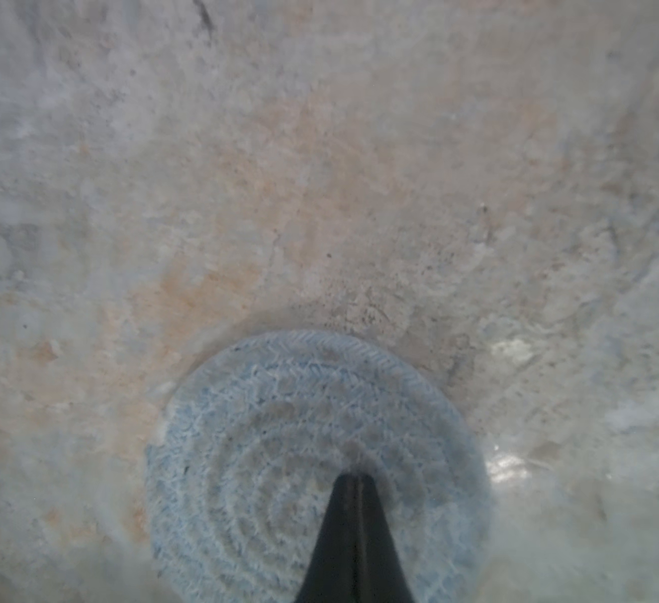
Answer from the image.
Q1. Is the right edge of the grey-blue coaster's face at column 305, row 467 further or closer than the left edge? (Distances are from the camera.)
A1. Closer.

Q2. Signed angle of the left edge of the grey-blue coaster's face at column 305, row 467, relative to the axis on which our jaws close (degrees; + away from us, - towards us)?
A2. 6

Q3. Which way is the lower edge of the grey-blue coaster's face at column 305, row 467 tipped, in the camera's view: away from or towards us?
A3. Away.

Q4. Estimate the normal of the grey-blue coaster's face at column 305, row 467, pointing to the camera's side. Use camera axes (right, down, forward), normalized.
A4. x=-0.19, y=0.20, z=-0.96

